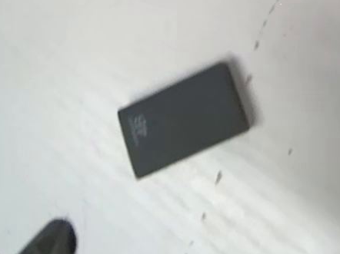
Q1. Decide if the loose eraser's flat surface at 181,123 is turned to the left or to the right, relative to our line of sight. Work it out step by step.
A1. Normal (right, down, forward): x=-0.38, y=0.09, z=-0.92
Result: to the left

